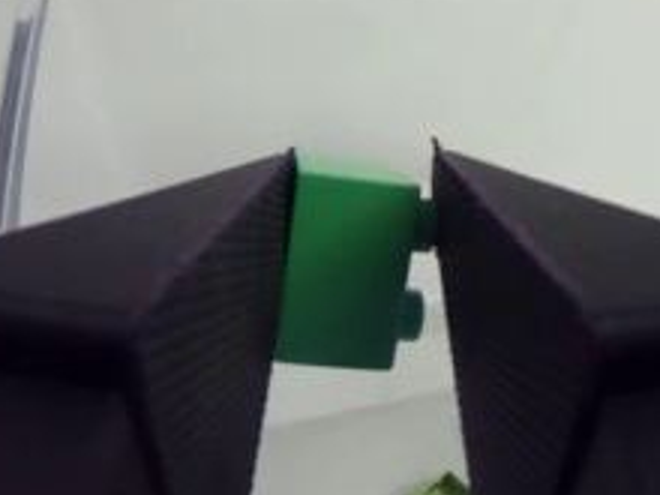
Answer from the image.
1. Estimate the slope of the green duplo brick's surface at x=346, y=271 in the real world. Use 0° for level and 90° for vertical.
51 degrees
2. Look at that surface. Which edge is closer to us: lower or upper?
Upper
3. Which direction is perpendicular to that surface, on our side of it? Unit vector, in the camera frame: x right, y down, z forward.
[0.01, 0.35, -0.94]
